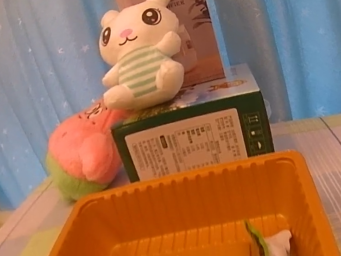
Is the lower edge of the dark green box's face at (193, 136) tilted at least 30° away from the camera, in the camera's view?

no

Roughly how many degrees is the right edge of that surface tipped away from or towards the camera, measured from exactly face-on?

5° towards

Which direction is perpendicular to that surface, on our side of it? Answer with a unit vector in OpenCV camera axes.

[-0.15, 0.26, -0.95]

